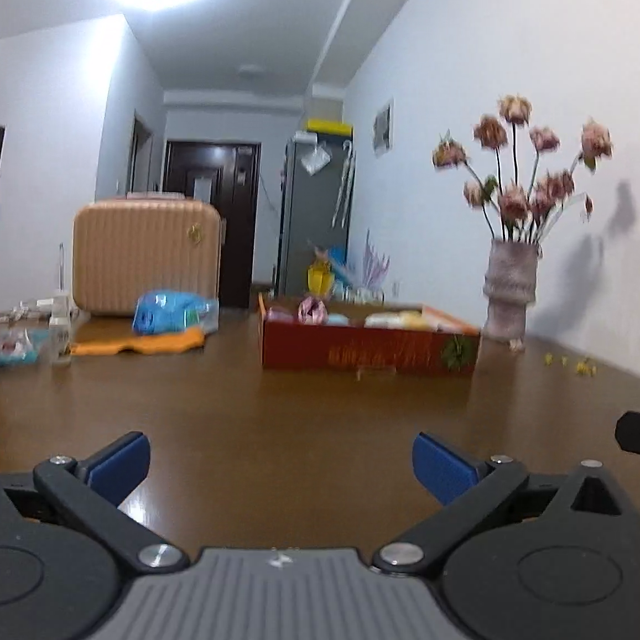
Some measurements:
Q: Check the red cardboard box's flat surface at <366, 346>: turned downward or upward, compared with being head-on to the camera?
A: down
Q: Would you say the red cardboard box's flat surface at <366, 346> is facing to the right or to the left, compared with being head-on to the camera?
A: right
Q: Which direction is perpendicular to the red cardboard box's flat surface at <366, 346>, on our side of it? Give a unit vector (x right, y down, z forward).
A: [0.16, 0.24, -0.96]
